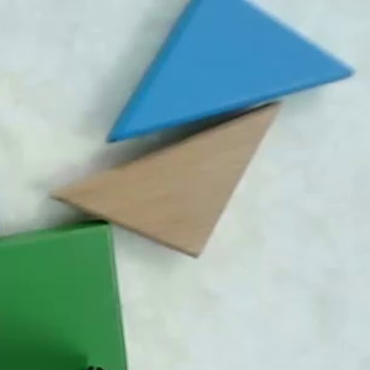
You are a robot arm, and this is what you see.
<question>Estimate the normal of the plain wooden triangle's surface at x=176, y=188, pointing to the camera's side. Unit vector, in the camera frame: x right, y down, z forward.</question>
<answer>[0.23, 0.14, -0.96]</answer>
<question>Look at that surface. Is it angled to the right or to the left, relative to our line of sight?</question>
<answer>to the right</answer>
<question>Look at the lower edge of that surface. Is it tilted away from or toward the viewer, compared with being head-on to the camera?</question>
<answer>away from the viewer</answer>
